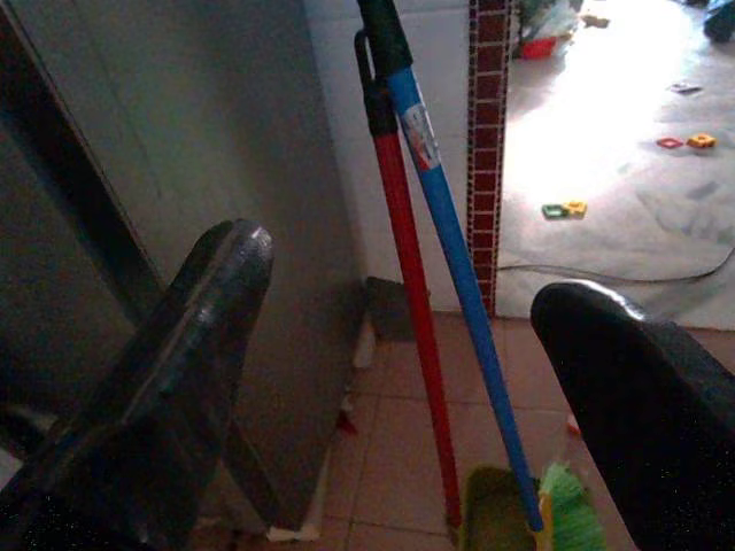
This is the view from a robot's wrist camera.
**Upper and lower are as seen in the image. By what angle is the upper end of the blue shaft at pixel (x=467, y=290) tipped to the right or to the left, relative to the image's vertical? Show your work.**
Ends: upper (x=401, y=70); lower (x=538, y=530)
Result: 17° to the left

